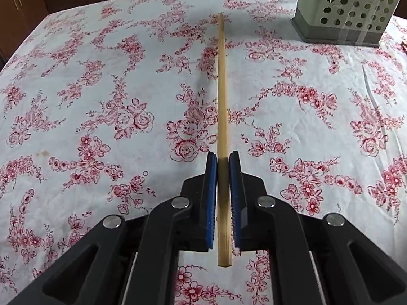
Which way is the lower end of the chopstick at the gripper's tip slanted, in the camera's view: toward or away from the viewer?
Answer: toward
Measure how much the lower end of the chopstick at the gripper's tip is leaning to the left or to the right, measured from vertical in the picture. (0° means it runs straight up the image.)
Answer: right by 1°
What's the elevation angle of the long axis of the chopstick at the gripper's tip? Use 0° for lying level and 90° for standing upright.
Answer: 2°
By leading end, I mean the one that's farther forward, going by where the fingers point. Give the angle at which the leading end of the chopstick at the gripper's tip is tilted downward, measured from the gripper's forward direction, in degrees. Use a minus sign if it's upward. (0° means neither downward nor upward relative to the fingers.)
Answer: -33
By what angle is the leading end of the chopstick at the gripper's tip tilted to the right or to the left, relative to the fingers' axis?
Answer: left by 1°
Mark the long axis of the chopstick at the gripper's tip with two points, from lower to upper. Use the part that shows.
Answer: (225, 267) and (220, 13)
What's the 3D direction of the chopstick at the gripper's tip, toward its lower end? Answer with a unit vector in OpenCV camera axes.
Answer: x=-0.03, y=0.87, z=-0.48
